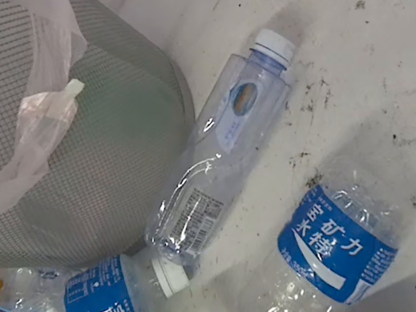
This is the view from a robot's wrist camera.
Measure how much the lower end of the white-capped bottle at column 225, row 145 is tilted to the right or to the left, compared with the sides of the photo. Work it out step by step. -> Ends: lower column 168, row 258; upper column 281, row 35
Result: 27° to the left
